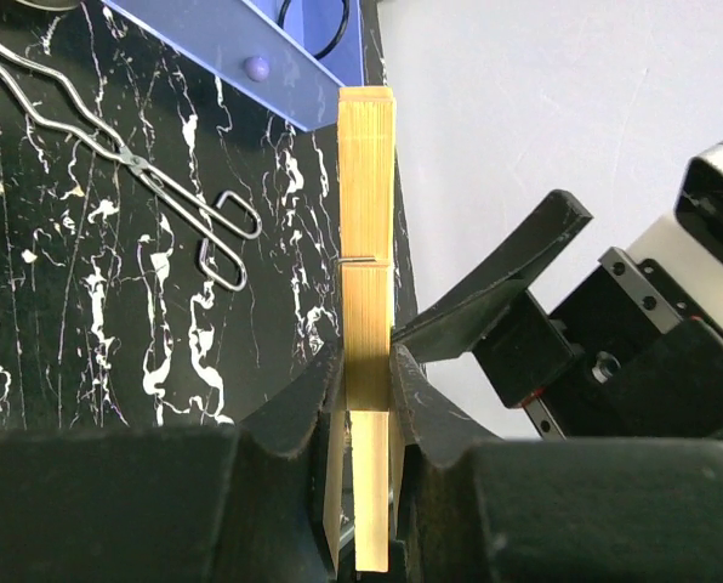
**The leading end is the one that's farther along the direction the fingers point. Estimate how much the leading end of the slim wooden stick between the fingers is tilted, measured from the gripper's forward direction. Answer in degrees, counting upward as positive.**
71

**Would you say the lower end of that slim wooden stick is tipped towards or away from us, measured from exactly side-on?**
Away from us.

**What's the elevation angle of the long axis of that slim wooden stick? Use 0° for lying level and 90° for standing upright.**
21°.

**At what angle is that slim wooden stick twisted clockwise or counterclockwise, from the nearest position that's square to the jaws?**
Counterclockwise by 1°.

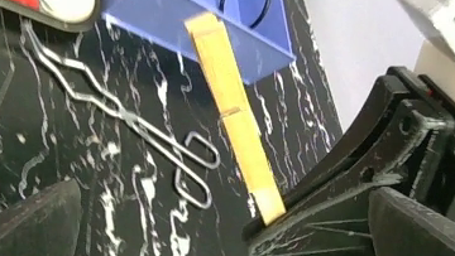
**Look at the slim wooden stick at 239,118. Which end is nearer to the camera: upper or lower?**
The upper end.

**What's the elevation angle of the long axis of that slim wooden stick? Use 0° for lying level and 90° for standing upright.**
24°.

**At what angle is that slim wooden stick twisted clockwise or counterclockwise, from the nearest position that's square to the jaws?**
Counterclockwise by 17°.

